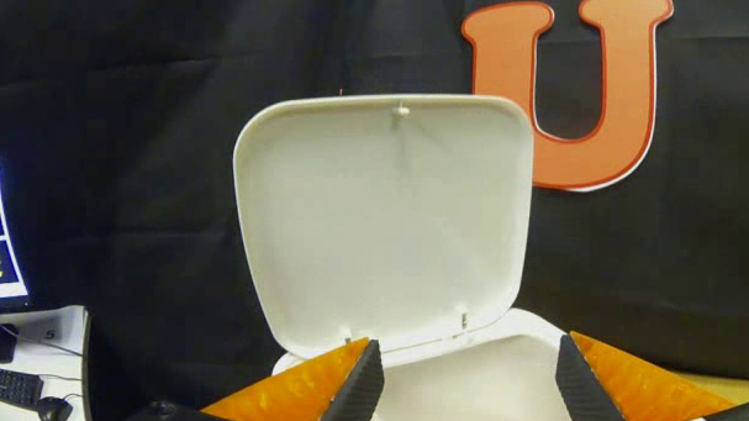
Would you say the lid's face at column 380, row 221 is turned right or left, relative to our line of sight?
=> Right.
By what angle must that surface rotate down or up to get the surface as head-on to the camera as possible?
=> Turn it 20 degrees up.
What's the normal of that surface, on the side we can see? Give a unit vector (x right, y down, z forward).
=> (0.28, 0.30, -0.91)
